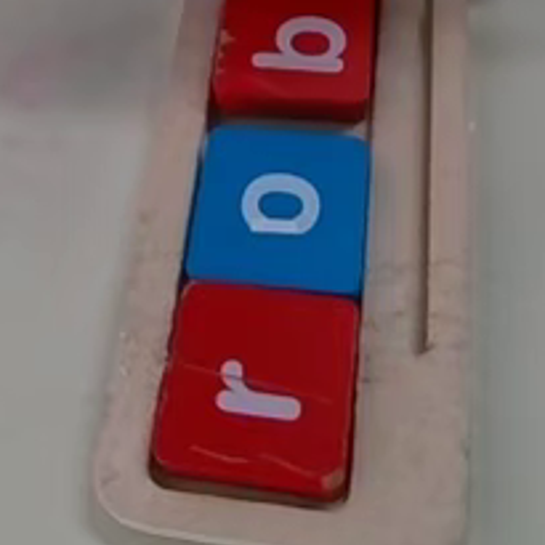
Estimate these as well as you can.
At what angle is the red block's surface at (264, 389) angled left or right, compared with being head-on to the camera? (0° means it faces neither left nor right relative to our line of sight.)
left by 3 deg
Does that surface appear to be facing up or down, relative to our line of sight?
up
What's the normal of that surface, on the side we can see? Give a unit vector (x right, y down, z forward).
[-0.05, -0.37, -0.93]
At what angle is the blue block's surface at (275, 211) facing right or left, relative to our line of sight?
left by 3 deg
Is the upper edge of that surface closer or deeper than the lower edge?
deeper
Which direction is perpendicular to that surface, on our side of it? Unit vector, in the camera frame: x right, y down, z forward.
[-0.05, -0.40, -0.91]
